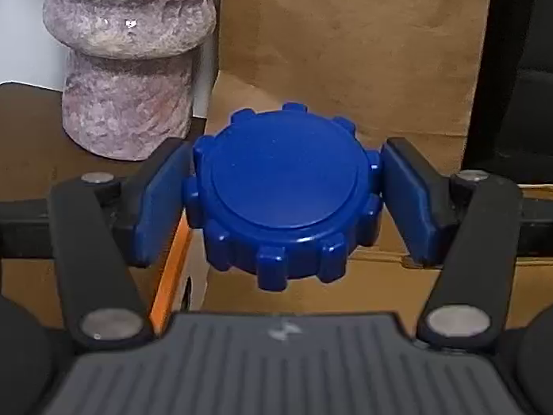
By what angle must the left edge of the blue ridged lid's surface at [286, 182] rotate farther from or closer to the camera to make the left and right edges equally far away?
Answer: 0 degrees
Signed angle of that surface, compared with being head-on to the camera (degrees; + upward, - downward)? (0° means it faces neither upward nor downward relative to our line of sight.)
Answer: 34
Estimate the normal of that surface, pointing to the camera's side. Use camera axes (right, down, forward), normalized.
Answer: [-0.02, -0.52, -0.86]
